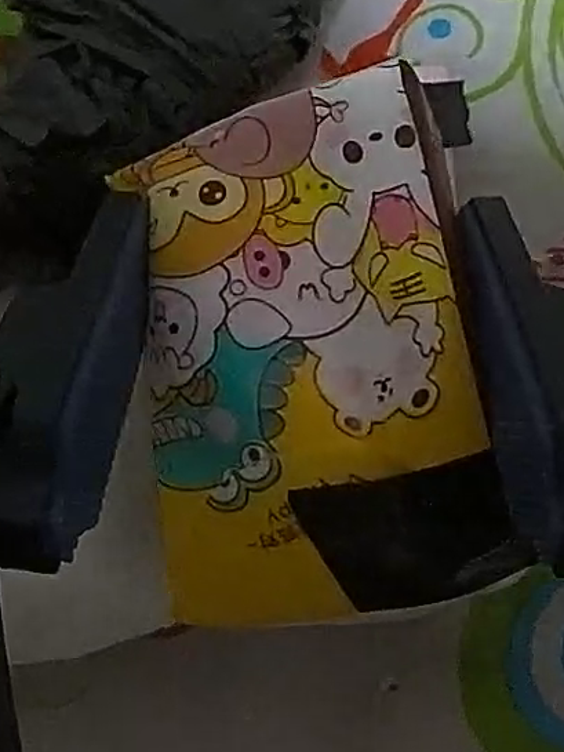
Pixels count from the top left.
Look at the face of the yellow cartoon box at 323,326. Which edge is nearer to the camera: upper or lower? lower
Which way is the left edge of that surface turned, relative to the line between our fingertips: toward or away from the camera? away
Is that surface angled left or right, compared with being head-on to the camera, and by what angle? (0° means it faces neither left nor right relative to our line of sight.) 14° left
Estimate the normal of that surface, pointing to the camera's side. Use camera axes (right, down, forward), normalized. x=-0.28, y=-0.10, z=-0.95
